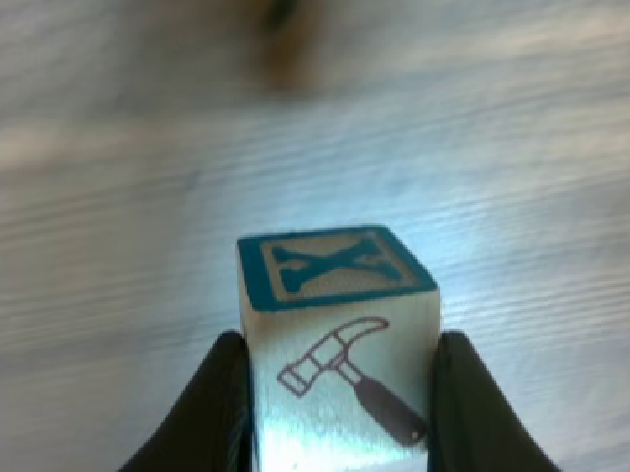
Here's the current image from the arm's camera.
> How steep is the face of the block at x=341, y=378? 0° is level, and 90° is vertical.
18°
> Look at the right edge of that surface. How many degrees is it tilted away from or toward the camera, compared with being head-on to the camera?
away from the camera by 7°
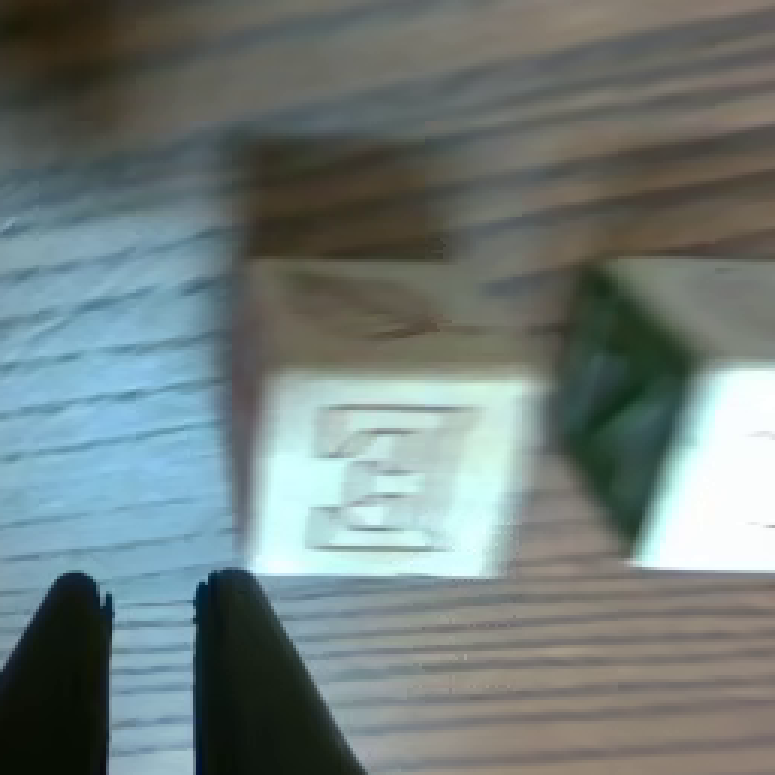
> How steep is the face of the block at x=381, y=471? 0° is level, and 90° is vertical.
1°
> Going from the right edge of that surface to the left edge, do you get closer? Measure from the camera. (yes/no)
yes
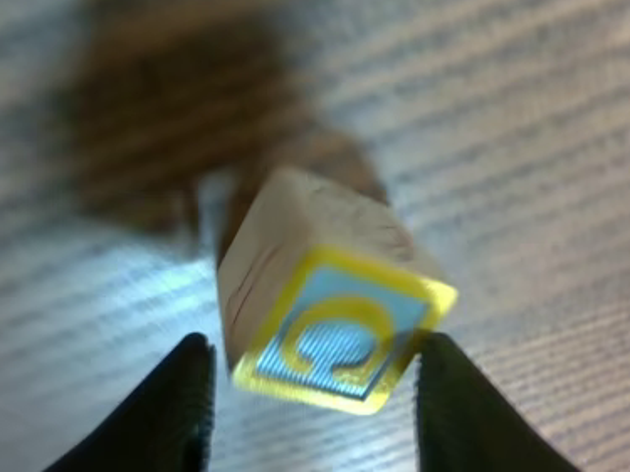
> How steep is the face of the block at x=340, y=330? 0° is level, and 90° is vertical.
7°
